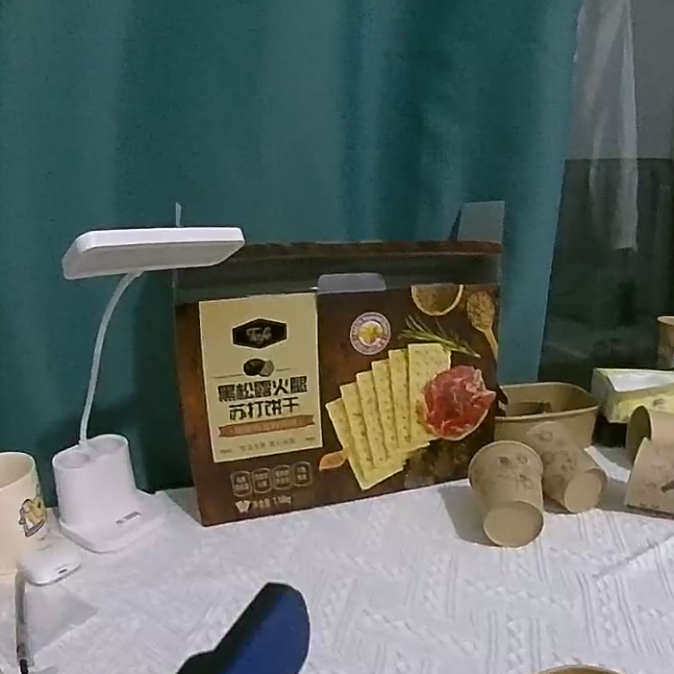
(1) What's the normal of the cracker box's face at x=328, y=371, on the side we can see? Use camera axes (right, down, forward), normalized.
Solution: [0.26, 0.18, -0.95]
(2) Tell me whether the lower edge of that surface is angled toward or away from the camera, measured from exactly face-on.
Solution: Away from the camera.
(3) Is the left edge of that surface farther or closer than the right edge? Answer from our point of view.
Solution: Closer.
